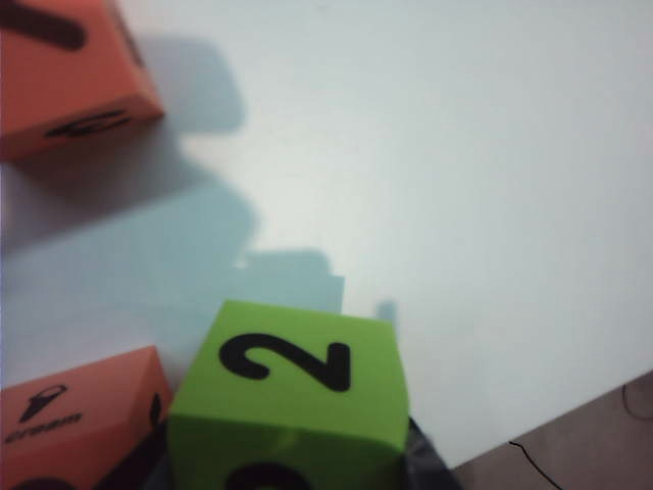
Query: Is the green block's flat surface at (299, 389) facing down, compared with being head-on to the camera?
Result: No
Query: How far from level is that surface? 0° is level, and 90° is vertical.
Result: 80 degrees
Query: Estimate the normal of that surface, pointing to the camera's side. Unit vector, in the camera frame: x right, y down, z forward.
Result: (0.17, -0.94, -0.30)
